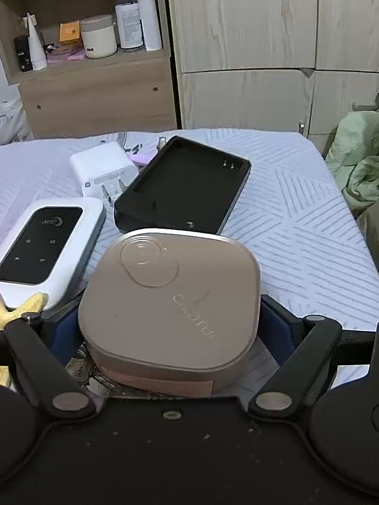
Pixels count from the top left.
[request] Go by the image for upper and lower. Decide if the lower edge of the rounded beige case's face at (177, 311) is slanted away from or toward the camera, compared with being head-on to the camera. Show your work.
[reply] Normal (right, down, forward): x=0.00, y=-0.64, z=-0.77
Result: Toward the camera
